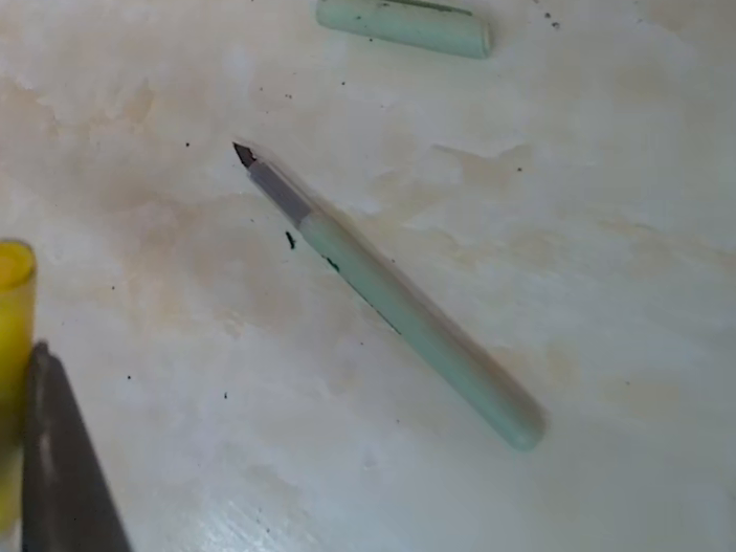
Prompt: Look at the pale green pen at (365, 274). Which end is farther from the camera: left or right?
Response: left

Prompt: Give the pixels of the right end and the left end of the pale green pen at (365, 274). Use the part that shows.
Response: (537, 441) and (233, 145)

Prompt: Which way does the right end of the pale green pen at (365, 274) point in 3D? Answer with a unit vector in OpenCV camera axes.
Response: x=0.70, y=0.67, z=-0.25

